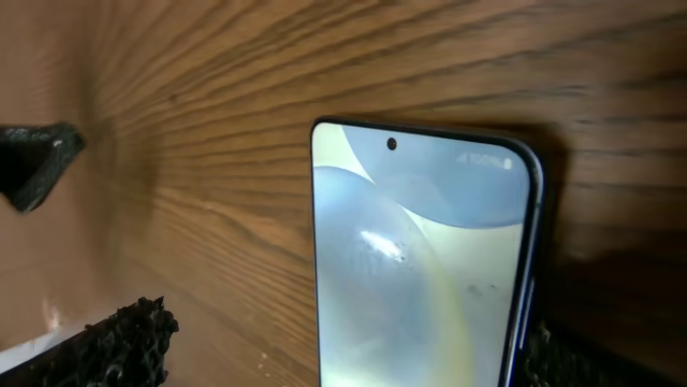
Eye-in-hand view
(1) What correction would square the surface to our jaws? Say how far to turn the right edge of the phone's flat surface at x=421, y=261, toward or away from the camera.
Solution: turn it away from the camera by 43°
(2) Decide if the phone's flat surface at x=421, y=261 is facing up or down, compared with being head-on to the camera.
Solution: down
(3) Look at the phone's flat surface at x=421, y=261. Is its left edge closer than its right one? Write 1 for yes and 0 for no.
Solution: 0
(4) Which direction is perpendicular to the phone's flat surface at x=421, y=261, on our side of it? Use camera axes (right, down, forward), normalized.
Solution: (-0.68, 0.23, -0.69)
